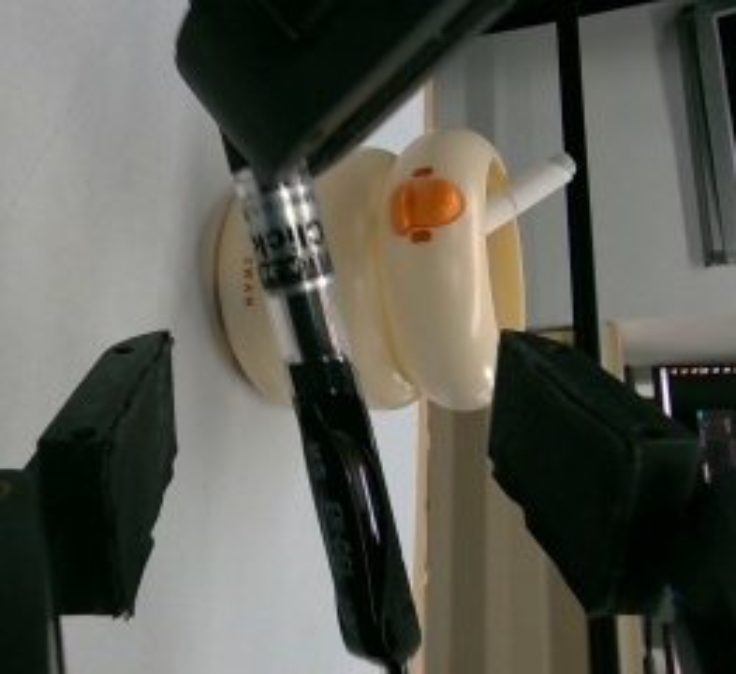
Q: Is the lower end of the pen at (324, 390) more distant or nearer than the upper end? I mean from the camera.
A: More distant
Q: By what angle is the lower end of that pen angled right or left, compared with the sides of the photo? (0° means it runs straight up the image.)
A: 14° right
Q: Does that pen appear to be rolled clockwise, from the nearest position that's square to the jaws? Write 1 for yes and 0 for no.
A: 0
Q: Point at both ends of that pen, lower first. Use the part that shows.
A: (393, 671) and (261, 132)
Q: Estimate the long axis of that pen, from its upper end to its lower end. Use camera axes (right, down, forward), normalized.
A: x=0.23, y=0.97, z=0.12
